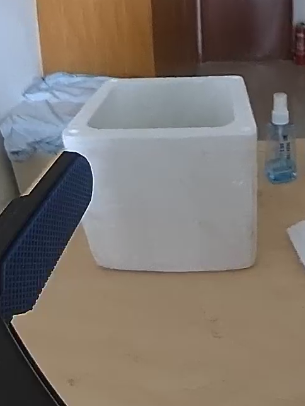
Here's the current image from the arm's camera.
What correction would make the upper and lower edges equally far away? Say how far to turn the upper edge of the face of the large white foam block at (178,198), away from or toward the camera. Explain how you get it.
Normal (right, down, forward): [-0.14, 0.57, -0.81]
Result: turn it 34 degrees away from the camera

